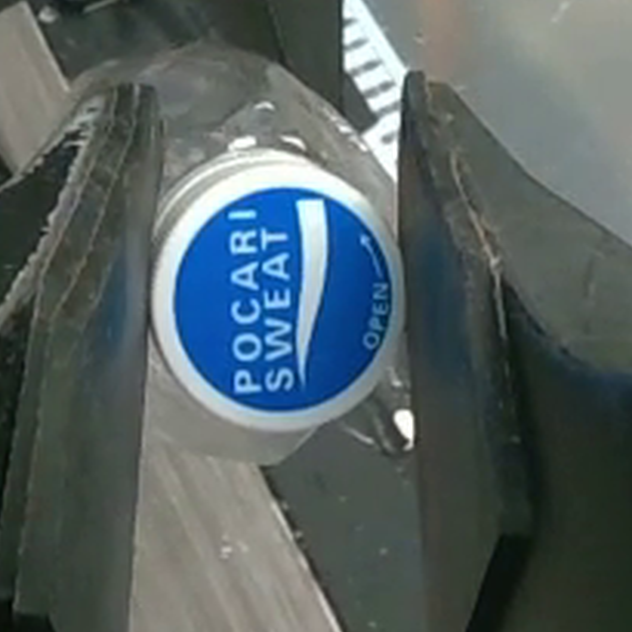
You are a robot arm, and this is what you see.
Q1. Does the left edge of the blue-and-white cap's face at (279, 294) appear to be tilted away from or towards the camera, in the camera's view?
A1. towards the camera

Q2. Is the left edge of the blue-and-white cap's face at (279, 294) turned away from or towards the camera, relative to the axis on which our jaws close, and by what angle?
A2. towards the camera by 9 deg

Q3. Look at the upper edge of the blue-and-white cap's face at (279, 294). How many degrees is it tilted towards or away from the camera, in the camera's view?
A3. towards the camera by 13 deg

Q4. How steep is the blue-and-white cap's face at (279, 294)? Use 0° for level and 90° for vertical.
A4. 28 deg

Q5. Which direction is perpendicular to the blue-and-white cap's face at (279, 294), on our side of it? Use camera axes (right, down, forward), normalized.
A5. x=0.18, y=0.24, z=-0.95

